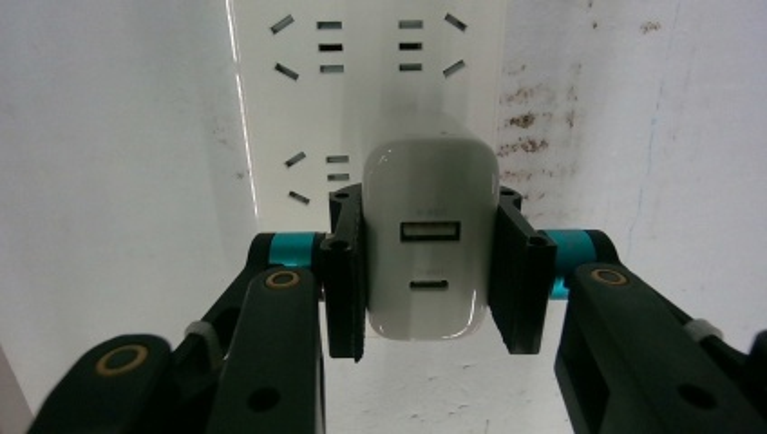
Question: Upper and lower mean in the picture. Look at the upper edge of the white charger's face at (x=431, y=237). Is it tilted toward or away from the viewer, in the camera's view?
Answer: Toward the viewer

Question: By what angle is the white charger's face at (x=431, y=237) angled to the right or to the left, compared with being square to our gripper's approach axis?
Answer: To the left by 1°

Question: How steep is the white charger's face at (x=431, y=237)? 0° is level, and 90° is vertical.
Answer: 7°

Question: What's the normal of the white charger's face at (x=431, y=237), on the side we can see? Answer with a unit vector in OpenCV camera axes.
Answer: x=-0.01, y=0.30, z=-0.95

